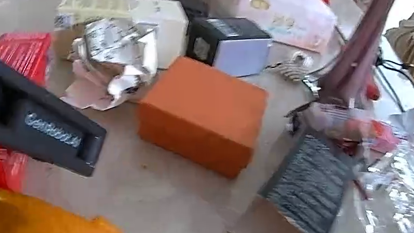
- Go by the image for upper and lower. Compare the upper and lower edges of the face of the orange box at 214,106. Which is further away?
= the upper edge
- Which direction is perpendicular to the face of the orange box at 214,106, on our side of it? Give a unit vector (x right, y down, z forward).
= (0.28, -0.74, -0.61)
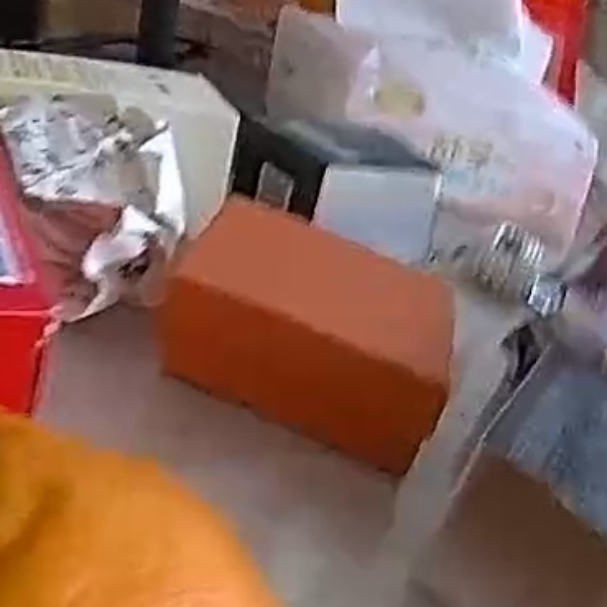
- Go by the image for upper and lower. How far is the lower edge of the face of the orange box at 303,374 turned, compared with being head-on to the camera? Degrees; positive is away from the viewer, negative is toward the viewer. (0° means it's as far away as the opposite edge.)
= 23
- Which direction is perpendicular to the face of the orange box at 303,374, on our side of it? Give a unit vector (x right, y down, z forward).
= (-0.14, 0.33, -0.93)
